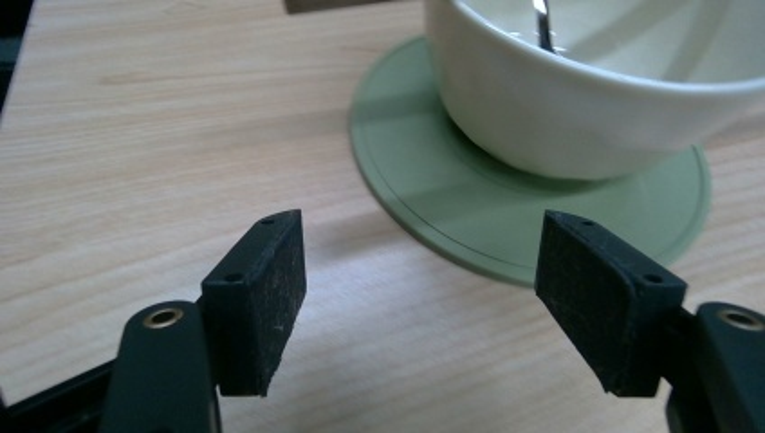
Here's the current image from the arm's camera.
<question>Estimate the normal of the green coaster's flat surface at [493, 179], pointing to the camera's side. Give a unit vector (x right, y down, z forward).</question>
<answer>x=0.06, y=-0.54, z=-0.84</answer>
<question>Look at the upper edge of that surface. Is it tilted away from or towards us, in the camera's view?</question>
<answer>Away</answer>
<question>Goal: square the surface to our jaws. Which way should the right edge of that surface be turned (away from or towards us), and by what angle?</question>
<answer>Turn it towards us by 4°</answer>
